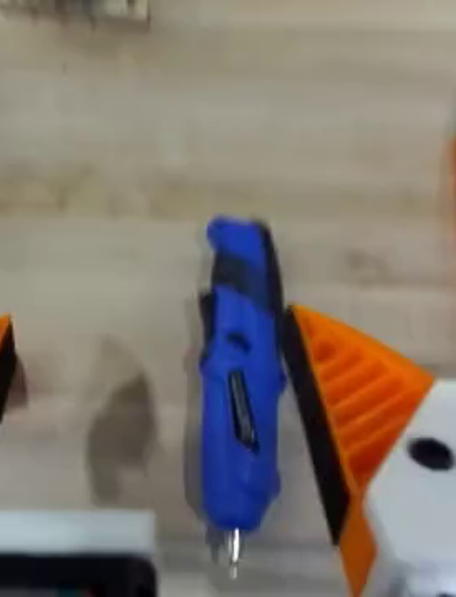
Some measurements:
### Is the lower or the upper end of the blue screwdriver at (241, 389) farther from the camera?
upper

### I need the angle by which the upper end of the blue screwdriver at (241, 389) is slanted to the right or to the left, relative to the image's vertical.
right by 3 degrees

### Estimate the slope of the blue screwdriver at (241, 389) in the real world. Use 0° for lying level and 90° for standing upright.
2 degrees

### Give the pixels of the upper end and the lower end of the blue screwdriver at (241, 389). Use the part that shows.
(251, 218) and (231, 575)

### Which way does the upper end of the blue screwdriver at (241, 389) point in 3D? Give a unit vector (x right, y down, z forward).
(0.06, -0.94, 0.33)

